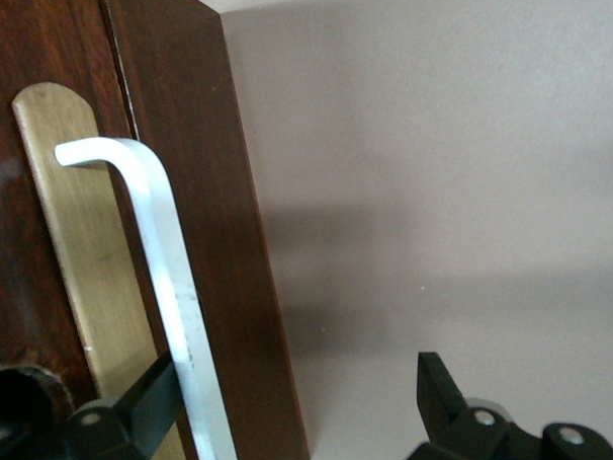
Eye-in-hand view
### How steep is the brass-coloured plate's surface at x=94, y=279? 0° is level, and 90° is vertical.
87°

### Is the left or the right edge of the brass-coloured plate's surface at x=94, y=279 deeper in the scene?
The right edge

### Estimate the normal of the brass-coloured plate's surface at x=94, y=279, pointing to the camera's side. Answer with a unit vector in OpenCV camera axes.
[0.90, -0.15, -0.40]

